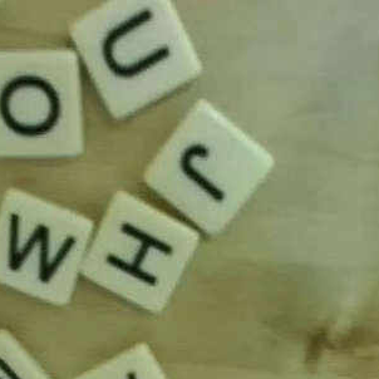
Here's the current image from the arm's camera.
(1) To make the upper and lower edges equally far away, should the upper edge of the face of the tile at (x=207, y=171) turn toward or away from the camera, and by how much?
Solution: Turn it away from the camera by 7 deg
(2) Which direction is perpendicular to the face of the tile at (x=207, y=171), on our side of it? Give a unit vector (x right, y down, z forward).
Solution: x=-0.06, y=0.14, z=-0.99
